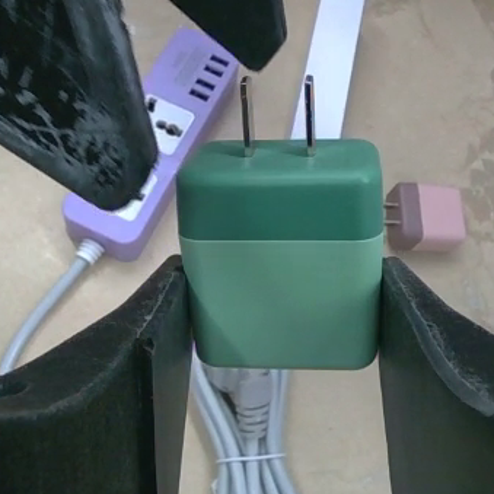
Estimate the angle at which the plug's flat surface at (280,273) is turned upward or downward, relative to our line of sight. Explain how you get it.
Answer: Normal (right, down, forward): x=-0.14, y=0.43, z=-0.89
Result: Down by 28 deg.
